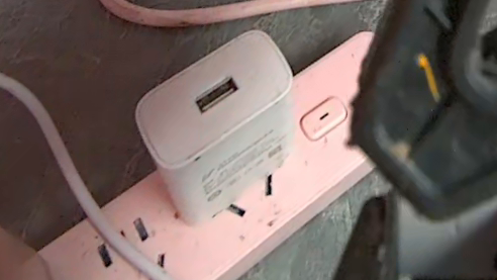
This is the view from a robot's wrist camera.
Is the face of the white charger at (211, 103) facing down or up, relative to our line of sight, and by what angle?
up by 21°
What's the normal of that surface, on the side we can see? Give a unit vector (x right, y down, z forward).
[-0.05, -0.31, -0.95]
